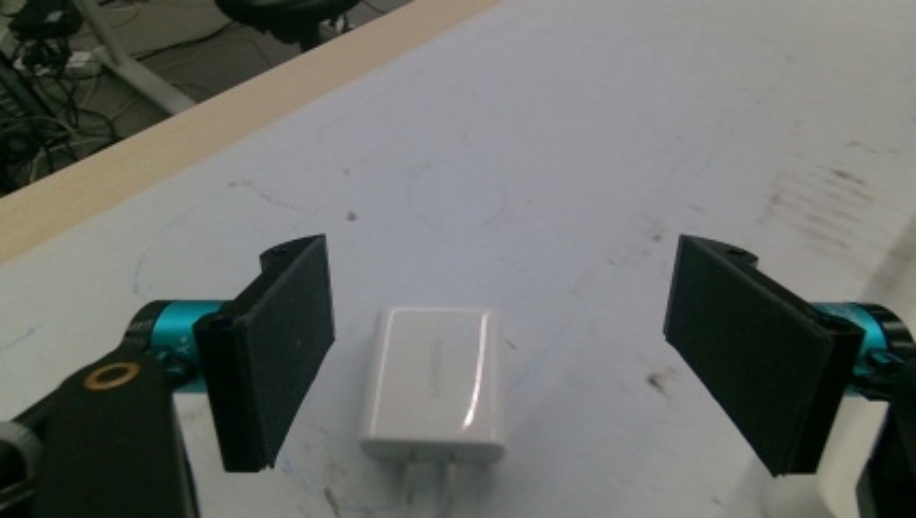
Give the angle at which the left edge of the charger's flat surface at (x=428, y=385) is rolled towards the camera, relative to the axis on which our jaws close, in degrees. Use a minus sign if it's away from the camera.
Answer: 1
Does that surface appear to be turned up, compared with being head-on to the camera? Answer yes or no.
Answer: yes
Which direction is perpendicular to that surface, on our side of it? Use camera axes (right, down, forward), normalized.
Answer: x=0.01, y=-0.60, z=-0.80
